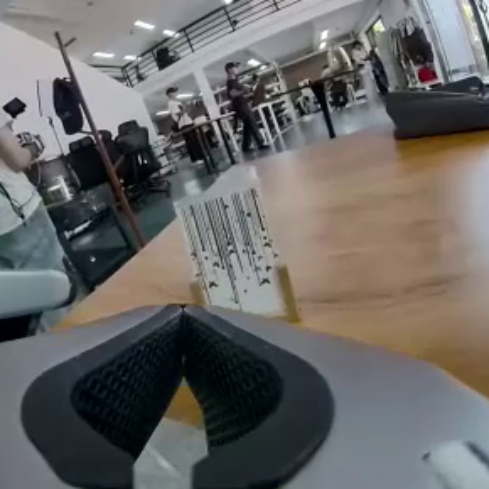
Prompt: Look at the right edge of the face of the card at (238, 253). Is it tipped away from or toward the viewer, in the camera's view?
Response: Toward the viewer

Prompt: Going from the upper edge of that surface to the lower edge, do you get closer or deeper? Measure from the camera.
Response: Deeper

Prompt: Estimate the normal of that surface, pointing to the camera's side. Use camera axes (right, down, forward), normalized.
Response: [-0.12, 0.23, -0.97]

